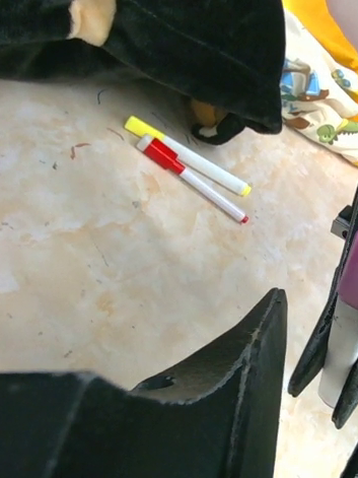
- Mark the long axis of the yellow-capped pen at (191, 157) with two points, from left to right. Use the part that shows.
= (128, 117) and (248, 194)
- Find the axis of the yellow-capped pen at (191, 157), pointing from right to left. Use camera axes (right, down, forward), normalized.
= (-0.83, -0.44, -0.34)
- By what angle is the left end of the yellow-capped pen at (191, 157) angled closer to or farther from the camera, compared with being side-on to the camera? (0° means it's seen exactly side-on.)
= 16 degrees closer to the camera
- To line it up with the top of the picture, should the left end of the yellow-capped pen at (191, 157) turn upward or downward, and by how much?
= Turn it 33 degrees downward
